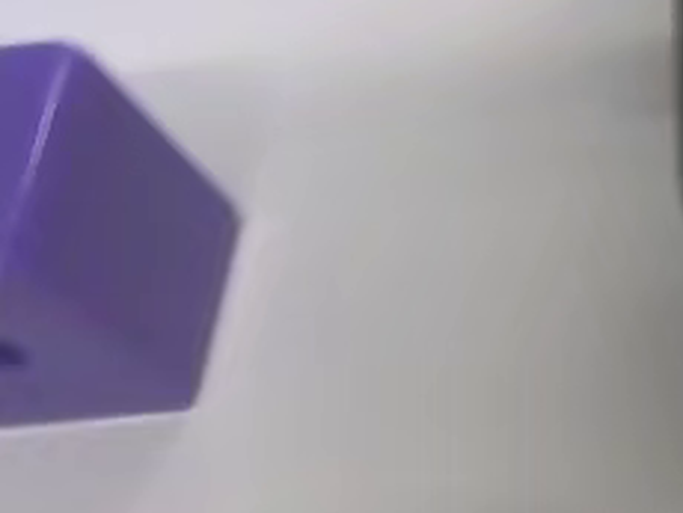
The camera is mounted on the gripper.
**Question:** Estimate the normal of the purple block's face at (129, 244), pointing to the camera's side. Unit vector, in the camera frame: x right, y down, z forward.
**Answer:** x=0.88, y=-0.09, z=-0.47

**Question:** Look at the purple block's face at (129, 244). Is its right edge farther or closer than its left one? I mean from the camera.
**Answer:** farther

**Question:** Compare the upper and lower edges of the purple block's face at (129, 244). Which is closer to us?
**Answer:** lower

